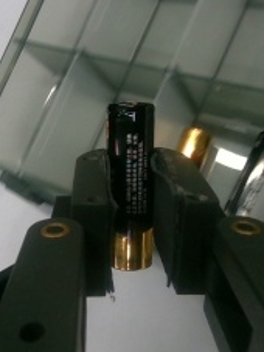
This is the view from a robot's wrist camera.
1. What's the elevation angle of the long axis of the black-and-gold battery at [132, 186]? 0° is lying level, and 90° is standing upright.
26 degrees.
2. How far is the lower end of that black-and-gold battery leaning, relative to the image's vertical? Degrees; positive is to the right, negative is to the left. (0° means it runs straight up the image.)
3
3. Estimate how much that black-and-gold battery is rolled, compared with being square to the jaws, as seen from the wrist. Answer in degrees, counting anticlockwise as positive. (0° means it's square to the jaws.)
5
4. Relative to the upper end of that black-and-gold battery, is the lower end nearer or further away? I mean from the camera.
Further away.
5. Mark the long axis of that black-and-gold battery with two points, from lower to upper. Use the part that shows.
[137, 270] and [127, 102]
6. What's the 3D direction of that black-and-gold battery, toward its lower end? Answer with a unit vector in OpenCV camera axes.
[0.06, 0.98, 0.20]
